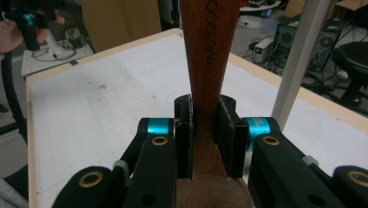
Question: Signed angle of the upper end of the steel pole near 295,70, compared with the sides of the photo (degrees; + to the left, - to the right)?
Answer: -18

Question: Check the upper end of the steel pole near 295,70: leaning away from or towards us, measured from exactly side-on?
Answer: towards

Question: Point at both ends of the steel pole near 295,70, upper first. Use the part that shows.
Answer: 318,0 and 276,129

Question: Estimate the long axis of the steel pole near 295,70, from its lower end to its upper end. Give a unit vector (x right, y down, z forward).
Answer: (-0.08, -0.77, -0.63)

